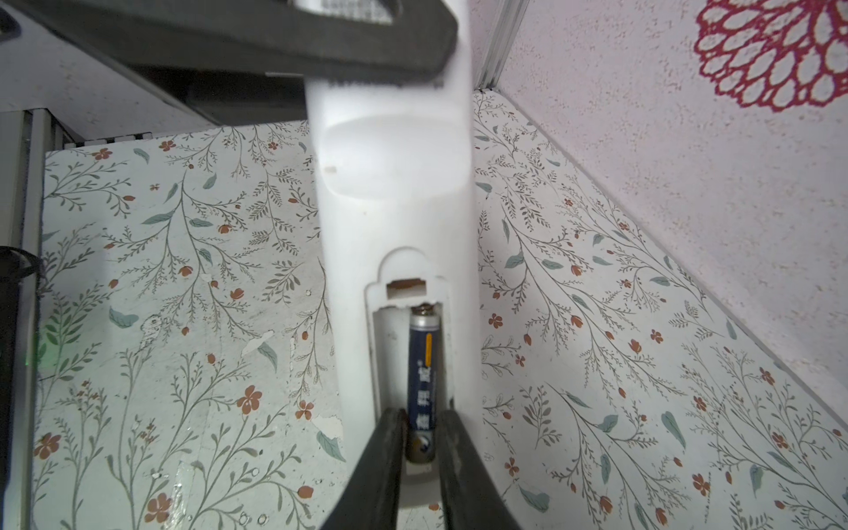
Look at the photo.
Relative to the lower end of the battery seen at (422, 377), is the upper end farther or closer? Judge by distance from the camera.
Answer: Closer.
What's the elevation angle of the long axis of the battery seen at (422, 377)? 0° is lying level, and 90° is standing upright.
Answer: 39°.
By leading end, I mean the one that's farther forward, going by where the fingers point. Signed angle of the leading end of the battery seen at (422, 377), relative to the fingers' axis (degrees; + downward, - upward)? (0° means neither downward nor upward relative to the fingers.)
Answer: -68
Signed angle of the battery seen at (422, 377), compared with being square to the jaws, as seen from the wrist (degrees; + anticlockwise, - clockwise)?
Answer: -2
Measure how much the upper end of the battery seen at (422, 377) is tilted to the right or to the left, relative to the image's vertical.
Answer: To the right by 2°.
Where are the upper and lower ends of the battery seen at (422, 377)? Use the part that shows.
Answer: (424, 303) and (420, 463)
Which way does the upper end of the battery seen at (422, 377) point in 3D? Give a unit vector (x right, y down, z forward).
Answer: x=0.03, y=-0.99, z=-0.11
